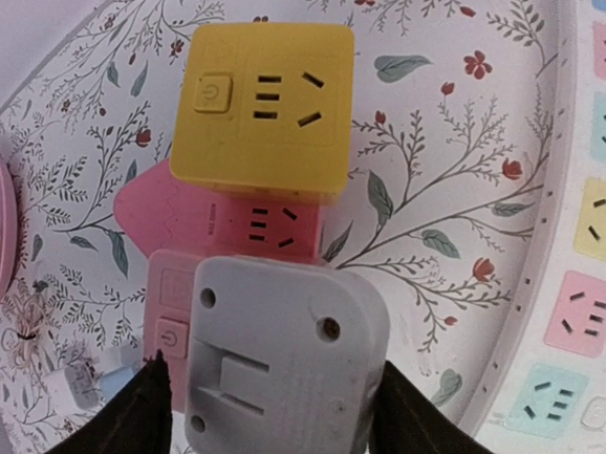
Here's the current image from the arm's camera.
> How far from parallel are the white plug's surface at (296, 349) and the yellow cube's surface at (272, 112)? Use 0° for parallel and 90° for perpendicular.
18 degrees
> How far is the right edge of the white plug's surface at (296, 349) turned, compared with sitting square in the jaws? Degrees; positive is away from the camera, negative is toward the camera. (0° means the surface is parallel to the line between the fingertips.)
-28
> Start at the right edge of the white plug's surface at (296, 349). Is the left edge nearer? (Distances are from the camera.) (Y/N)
N
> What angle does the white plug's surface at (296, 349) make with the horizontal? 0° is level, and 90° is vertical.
4 degrees
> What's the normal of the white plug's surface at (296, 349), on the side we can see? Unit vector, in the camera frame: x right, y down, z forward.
[-0.38, -0.03, -0.92]
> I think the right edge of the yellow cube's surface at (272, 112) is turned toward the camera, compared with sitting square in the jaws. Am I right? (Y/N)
Y
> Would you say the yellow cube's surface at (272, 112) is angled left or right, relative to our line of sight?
left
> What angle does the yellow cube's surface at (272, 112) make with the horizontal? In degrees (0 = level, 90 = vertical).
14 degrees
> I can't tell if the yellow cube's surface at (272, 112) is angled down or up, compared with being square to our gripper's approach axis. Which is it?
up
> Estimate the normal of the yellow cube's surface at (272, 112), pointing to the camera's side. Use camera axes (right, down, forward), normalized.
[-0.09, -0.01, -1.00]
